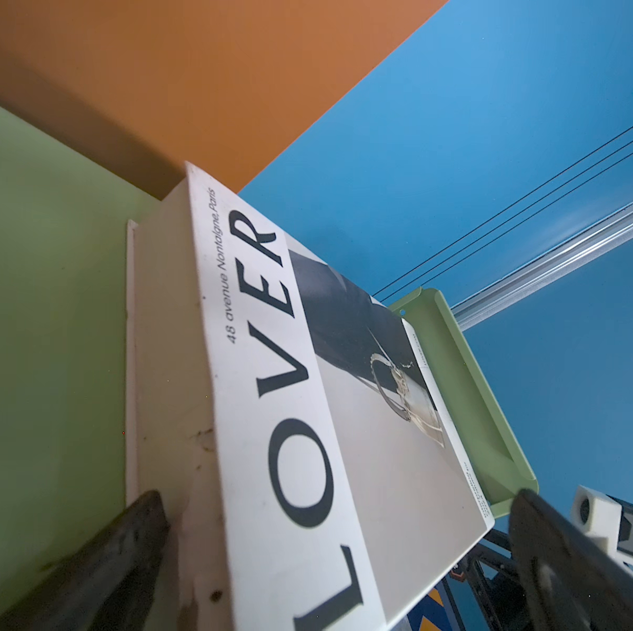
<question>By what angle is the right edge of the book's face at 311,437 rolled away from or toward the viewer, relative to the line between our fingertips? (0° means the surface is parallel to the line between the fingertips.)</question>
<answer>53° away</answer>
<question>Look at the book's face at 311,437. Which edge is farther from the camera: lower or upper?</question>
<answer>upper</answer>
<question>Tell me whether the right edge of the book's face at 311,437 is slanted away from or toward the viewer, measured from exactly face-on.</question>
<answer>away</answer>
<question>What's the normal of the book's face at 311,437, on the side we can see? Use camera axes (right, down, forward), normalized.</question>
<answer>[0.77, -0.48, -0.42]</answer>
